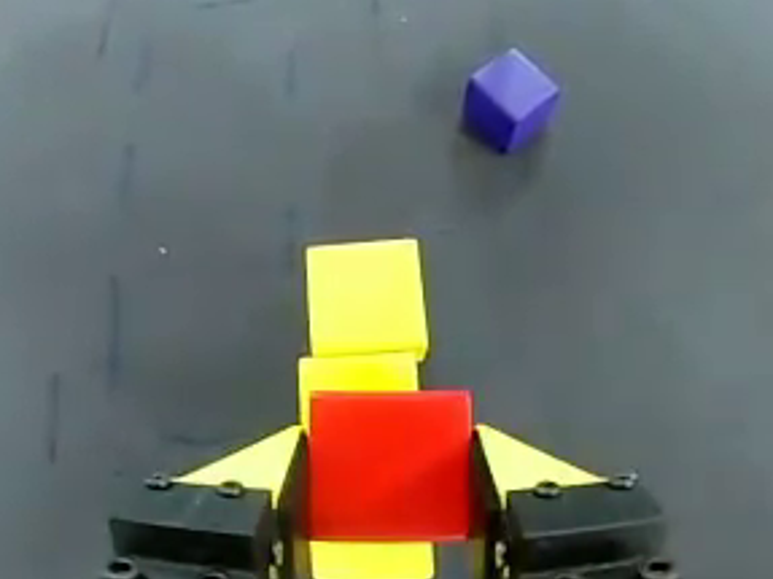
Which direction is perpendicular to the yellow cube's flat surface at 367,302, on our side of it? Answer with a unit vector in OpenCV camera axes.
(-0.02, -0.23, -0.97)

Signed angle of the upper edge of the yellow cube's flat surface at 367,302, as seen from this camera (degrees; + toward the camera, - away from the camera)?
-12

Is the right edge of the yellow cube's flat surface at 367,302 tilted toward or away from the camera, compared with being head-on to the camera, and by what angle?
Toward by 3 deg.

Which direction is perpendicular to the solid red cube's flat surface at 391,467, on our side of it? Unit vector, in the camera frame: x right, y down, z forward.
(0.01, -0.19, -0.98)

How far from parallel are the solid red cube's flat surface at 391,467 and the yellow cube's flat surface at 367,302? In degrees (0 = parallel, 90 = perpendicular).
3 deg.

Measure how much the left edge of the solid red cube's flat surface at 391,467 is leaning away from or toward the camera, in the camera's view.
Toward by 1 deg.

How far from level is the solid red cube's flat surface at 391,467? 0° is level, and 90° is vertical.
3 deg.

